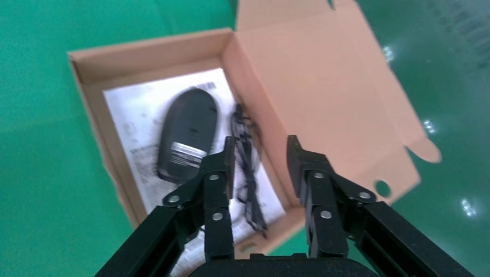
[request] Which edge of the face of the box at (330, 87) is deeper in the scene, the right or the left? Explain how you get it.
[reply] Normal (right, down, forward): (0.32, -0.25, -0.91)
Result: The right edge
